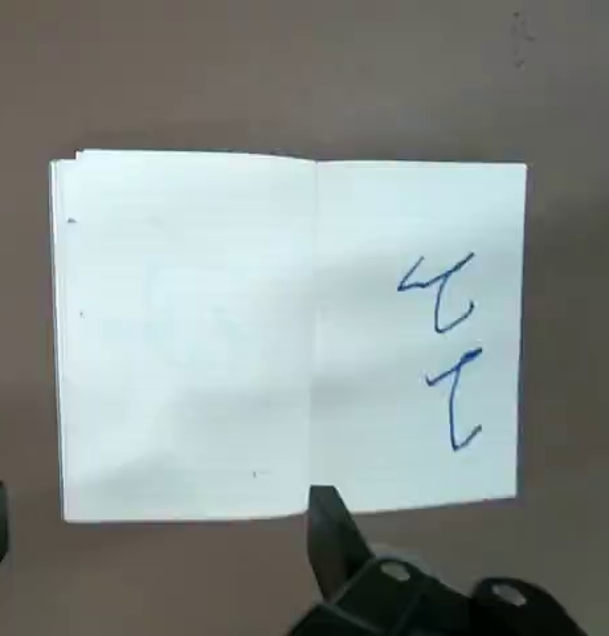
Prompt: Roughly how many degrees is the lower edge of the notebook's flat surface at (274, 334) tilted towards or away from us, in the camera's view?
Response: away from us by 7°

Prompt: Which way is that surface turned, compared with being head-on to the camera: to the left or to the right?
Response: to the right

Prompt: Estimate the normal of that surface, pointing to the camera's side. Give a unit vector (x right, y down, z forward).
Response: (0.30, 0.08, -0.95)

